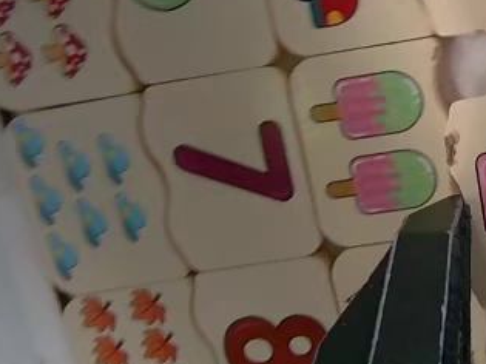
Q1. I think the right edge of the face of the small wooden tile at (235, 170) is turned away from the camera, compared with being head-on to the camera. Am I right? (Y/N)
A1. N

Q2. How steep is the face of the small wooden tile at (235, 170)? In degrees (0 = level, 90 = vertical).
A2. 2 degrees

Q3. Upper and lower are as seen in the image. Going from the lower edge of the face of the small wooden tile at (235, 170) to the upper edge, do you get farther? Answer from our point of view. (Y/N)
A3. N

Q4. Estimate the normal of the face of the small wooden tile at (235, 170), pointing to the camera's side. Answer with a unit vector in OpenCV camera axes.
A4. (-0.38, 0.22, -0.90)

